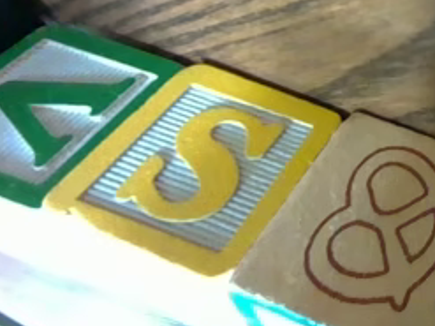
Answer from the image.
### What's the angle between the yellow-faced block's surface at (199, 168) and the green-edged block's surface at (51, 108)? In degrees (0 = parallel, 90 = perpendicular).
2 degrees

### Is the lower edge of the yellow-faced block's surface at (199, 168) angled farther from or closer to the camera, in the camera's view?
closer

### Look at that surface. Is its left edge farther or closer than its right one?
farther

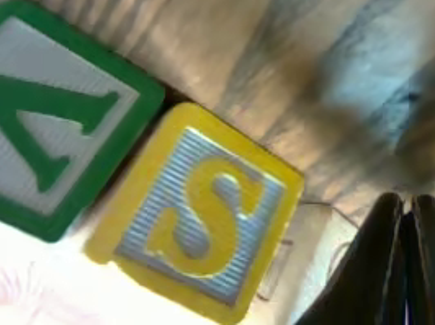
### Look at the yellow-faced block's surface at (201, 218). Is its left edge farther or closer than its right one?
closer

